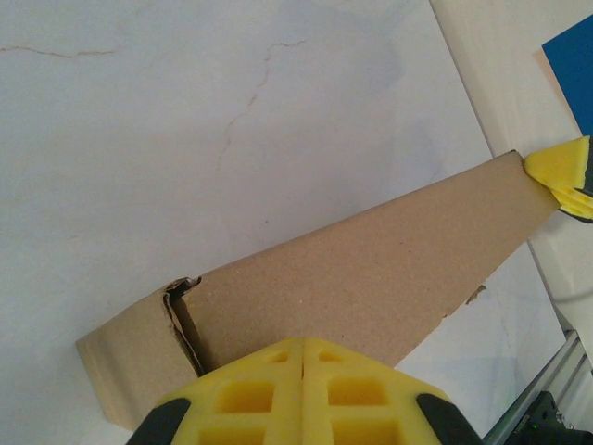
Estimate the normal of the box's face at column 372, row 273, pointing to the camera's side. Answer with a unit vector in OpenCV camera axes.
x=0.49, y=-0.43, z=-0.76
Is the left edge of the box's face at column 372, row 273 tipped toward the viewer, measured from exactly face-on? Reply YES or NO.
YES
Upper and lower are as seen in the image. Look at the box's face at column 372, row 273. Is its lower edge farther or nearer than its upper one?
nearer
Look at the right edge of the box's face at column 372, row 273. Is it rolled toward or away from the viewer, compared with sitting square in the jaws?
away
